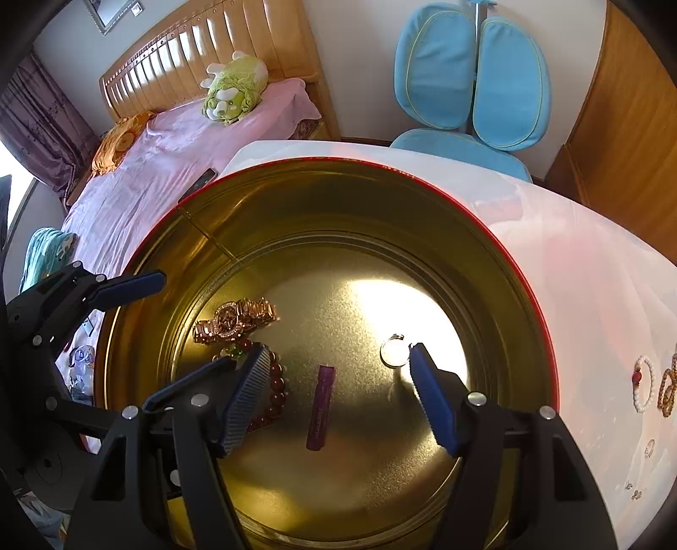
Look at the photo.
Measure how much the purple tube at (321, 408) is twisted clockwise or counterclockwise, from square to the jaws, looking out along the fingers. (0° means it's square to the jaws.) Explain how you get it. Ends: upper (328, 365); lower (314, 450)
Axis, lower to upper (right, down, forward): [0.16, -0.91, 0.37]
Fingers: [0.01, -0.23, 0.97]
Result: Clockwise by 11°
